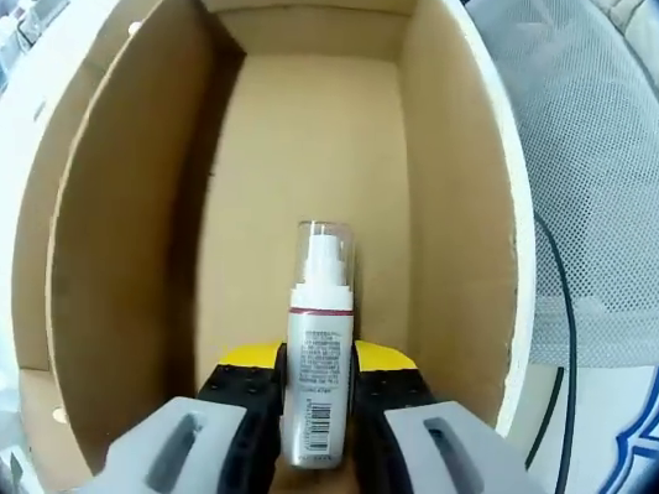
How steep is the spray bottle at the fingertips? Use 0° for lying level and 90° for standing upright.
13°
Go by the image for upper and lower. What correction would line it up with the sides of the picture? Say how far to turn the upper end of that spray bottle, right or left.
turn it left by 3°
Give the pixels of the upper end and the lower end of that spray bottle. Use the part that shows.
(326, 222) and (313, 469)
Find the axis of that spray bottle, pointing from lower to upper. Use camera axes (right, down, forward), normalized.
[0.03, -0.94, 0.34]
